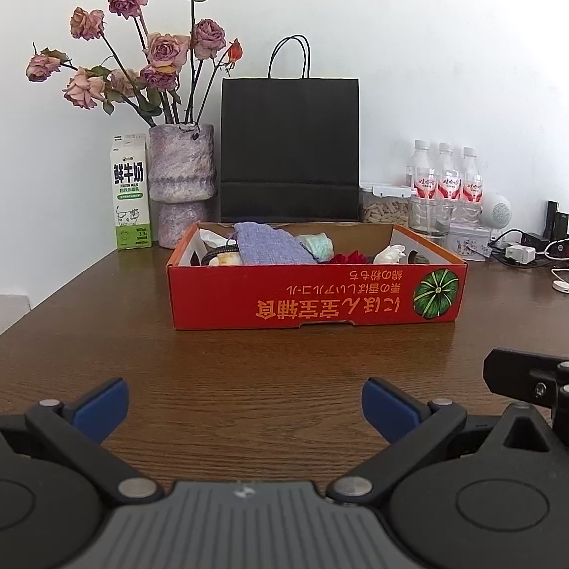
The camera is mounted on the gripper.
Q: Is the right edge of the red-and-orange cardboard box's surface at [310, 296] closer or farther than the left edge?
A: farther
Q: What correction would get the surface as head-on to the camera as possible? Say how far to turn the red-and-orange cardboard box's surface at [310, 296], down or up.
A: turn it up by 25°
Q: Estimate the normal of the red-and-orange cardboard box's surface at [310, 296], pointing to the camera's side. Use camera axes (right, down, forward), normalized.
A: x=0.11, y=0.39, z=-0.91
